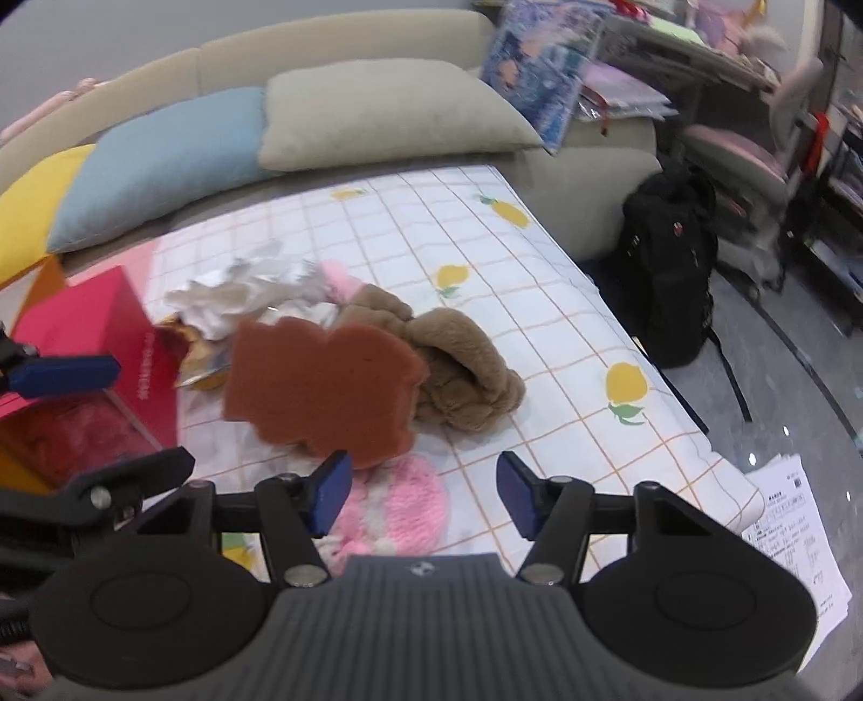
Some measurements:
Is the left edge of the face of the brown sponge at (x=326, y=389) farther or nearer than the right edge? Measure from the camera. farther
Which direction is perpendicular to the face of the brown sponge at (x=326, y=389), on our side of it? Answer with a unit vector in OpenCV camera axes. x=-0.22, y=0.03, z=-0.98
